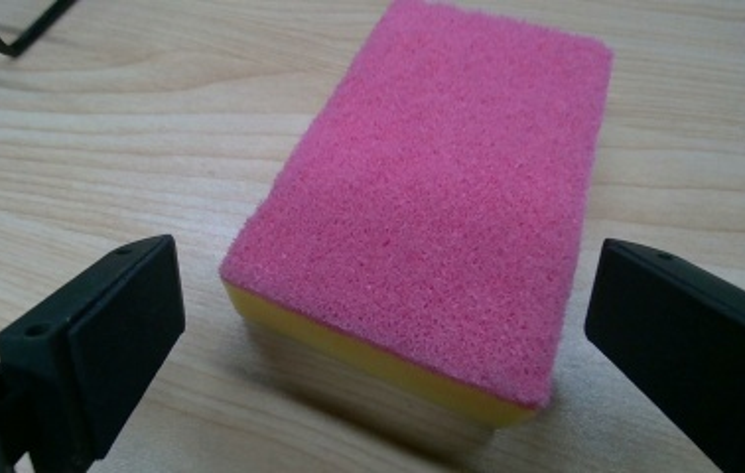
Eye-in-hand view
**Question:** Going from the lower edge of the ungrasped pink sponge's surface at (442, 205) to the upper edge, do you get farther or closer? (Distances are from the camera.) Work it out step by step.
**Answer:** Normal (right, down, forward): (0.06, -0.49, -0.87)
Result: Farther

